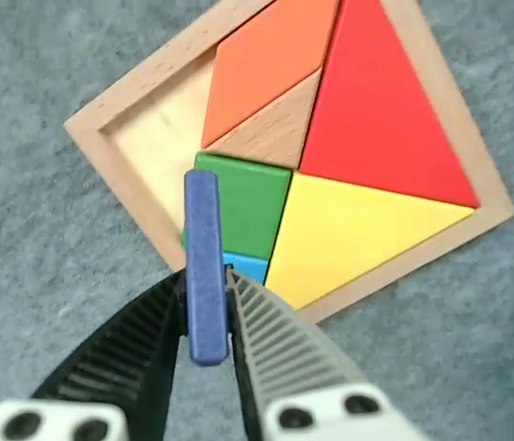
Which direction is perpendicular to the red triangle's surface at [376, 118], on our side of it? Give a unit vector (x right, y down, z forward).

[0.05, 0.32, -0.95]

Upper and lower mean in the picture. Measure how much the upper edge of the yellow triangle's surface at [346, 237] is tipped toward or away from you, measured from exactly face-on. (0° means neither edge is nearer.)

23 degrees toward

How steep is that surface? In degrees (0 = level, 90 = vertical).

2 degrees

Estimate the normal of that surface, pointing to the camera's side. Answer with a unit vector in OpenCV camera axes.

[0.05, 0.34, -0.94]

